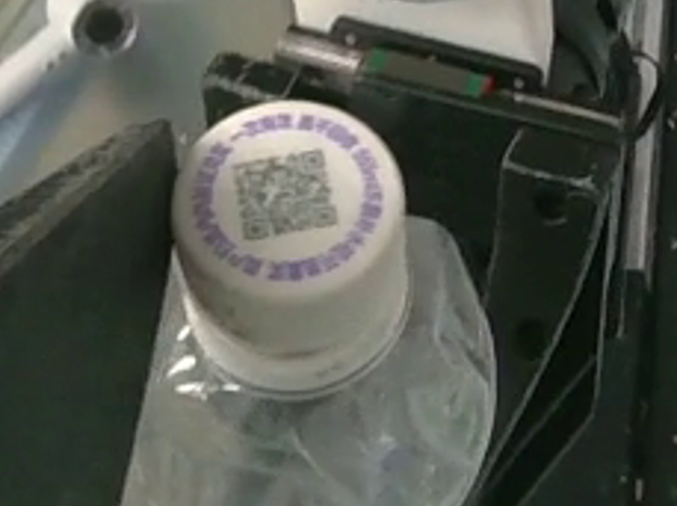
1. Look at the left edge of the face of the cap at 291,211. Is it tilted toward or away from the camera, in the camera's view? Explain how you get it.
Normal (right, down, forward): [-0.16, -0.44, -0.89]
Result: Away.
